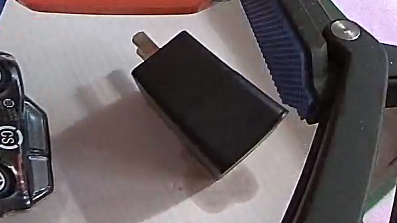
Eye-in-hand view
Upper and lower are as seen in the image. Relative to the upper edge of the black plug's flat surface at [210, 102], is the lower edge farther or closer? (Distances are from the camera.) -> closer
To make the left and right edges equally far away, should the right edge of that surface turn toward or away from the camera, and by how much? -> turn it away from the camera by 3°
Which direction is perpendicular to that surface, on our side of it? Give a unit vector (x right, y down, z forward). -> (-0.08, -0.21, -0.98)
